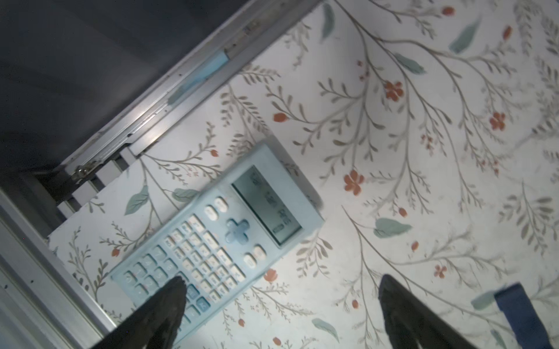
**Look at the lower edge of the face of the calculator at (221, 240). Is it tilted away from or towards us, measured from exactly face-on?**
away

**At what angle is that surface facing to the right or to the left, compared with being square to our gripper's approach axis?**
right by 1 deg

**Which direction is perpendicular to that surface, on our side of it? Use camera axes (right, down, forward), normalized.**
x=0.03, y=0.07, z=-1.00

